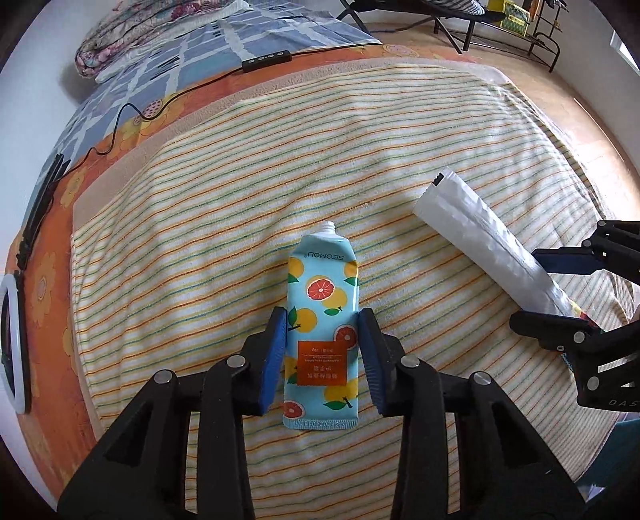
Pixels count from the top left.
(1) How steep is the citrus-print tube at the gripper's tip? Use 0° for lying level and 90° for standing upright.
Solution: 2 degrees
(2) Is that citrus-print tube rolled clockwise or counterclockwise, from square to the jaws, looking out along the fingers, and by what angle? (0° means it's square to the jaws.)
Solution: 2 degrees clockwise
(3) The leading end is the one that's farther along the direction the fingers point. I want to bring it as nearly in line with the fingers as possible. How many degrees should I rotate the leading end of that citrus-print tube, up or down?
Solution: turn it 56 degrees down
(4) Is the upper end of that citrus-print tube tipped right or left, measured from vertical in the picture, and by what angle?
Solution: 2 degrees right
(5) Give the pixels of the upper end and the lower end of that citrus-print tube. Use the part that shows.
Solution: column 325, row 220 and column 317, row 431
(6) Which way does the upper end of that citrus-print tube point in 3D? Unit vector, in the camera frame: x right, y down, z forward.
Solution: (0.04, -0.96, 0.28)
